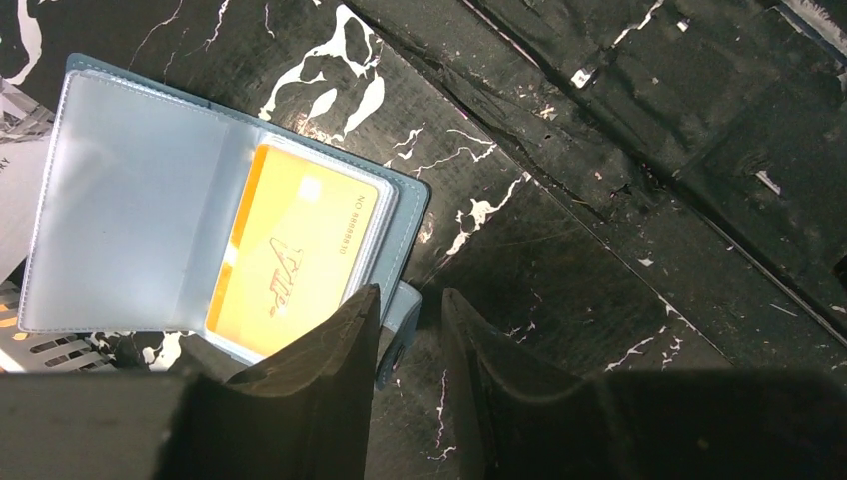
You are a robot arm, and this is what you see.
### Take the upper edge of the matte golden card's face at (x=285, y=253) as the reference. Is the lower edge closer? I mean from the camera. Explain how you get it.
Normal (right, down, forward): (-0.17, 0.12, -0.98)
Result: No

